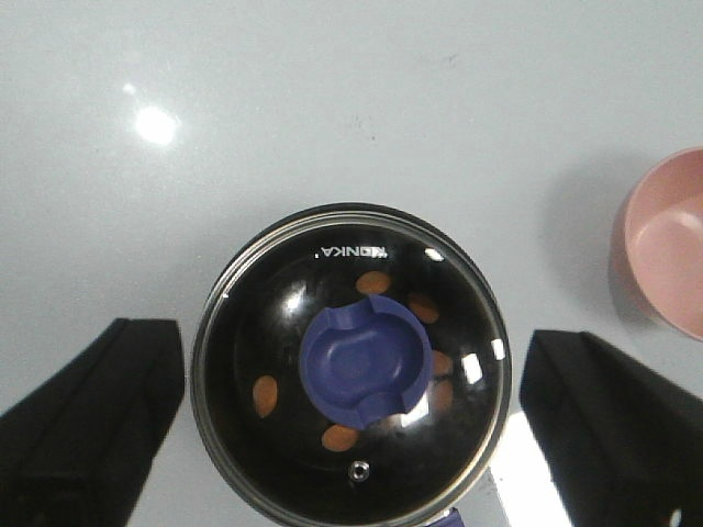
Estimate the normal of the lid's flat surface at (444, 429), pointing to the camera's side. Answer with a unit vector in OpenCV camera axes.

x=0.08, y=-0.15, z=-0.99

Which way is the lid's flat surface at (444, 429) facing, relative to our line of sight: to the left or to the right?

Right

